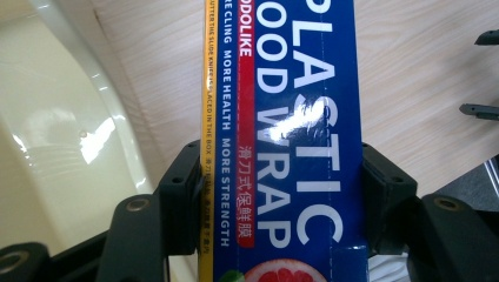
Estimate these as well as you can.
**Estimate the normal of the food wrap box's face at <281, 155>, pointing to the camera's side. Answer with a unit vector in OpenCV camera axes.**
(0.06, -0.16, -0.98)

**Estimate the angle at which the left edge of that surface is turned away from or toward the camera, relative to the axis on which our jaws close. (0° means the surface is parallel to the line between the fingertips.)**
toward by 4 degrees

